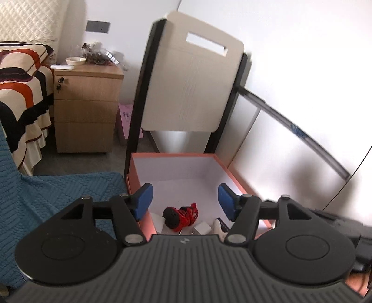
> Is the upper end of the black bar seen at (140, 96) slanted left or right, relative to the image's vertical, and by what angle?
12 degrees right.
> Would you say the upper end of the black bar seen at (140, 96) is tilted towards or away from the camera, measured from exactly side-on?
Towards the camera.
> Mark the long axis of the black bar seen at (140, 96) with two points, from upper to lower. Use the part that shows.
(161, 18) and (127, 178)
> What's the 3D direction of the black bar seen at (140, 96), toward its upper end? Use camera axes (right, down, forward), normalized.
x=0.28, y=-0.82, z=-0.49
